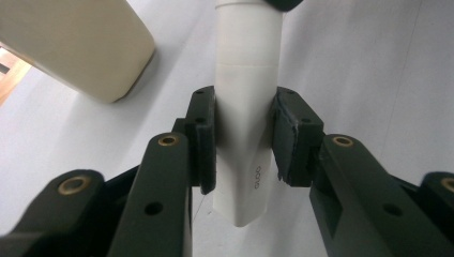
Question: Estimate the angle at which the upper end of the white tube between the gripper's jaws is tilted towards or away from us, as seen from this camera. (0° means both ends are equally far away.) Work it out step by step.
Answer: Ends: upper (251, 0); lower (239, 226)
Axis, lower to upper (right, down, forward): [0.02, -0.95, -0.32]
Result: 19° towards

